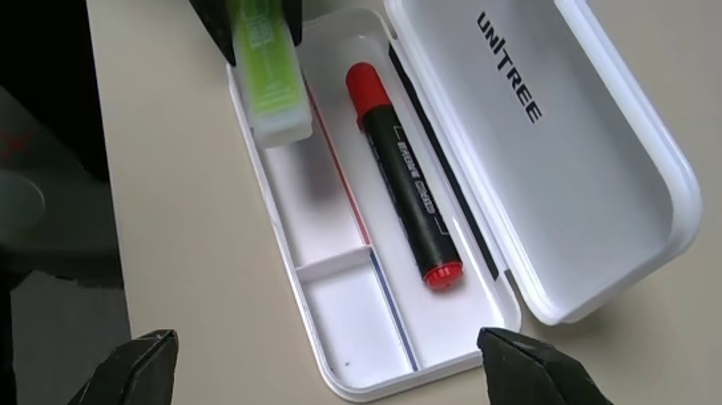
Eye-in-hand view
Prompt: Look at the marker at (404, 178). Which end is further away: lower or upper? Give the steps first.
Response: Ends: lower (448, 286); upper (356, 64)
Axis, upper to lower (right, down, forward): x=0.31, y=0.82, z=-0.48
Result: upper

